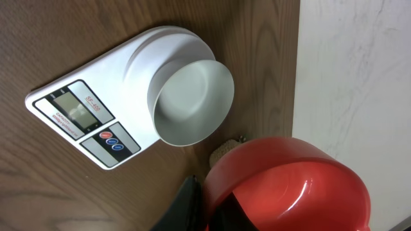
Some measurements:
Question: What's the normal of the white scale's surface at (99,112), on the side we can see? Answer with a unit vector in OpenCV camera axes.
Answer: [0.47, 0.56, -0.68]

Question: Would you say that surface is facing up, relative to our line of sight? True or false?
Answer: False.

